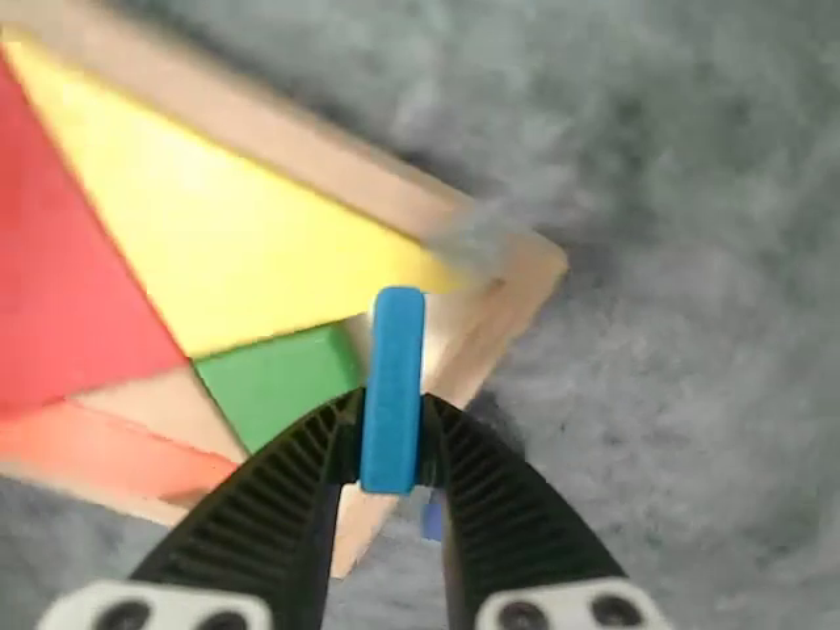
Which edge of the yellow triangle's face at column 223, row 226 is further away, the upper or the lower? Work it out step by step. Normal (right, down, forward): [-0.01, 0.51, -0.86]
Result: The lower edge
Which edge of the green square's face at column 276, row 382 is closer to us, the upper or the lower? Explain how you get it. Normal (right, down, forward): [-0.02, 0.52, -0.85]
Result: The upper edge
